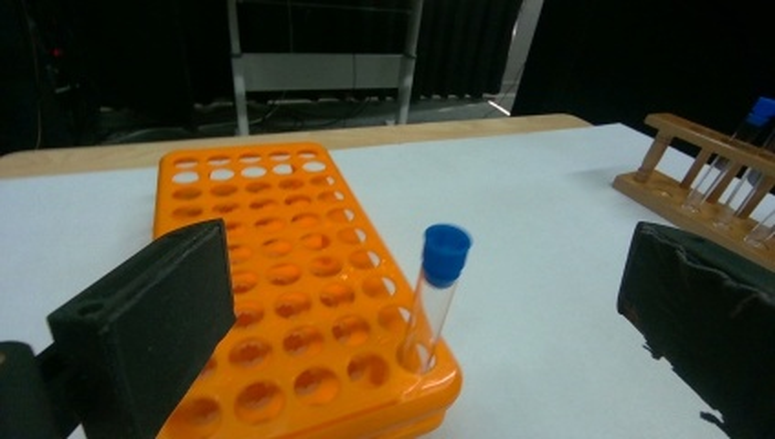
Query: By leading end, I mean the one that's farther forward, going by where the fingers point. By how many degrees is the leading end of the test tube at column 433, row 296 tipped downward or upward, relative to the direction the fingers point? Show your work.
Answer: Ends: lower column 411, row 371; upper column 453, row 225
Axis, upper to lower (right, down, forward): [-0.13, 0.80, 0.59]
Fingers: [0.00, -0.30, 0.95]
Result: Down by 71°.
